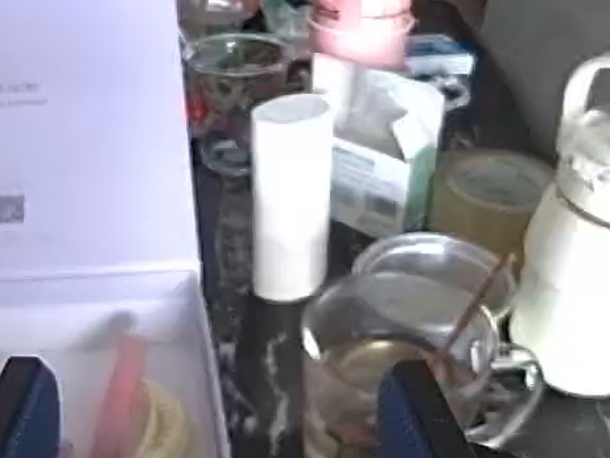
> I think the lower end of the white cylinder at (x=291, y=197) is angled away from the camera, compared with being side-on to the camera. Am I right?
Yes.
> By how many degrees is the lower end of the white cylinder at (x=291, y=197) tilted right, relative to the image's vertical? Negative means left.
-1
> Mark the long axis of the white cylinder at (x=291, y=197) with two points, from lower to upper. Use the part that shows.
(x=289, y=303) and (x=292, y=92)
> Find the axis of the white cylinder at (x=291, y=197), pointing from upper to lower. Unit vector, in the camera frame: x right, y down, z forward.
(-0.02, 0.85, 0.52)
